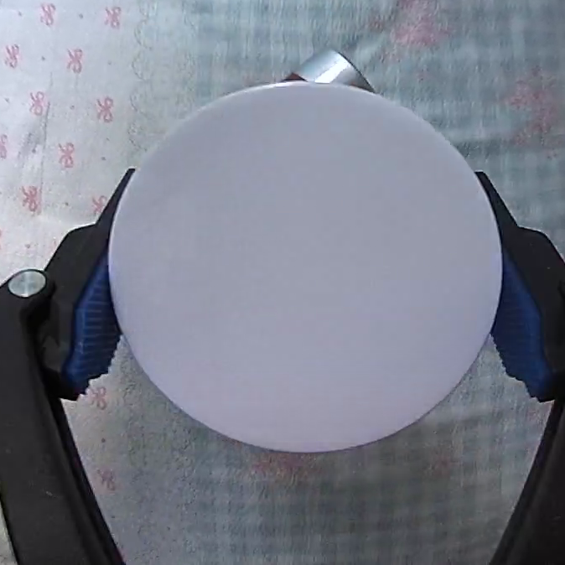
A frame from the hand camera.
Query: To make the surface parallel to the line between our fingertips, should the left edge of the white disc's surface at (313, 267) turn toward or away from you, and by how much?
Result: 0°
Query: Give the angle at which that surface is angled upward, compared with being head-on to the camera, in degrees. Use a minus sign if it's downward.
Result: -8
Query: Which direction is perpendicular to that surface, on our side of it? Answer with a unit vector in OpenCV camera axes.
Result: (-0.04, 0.17, -0.98)
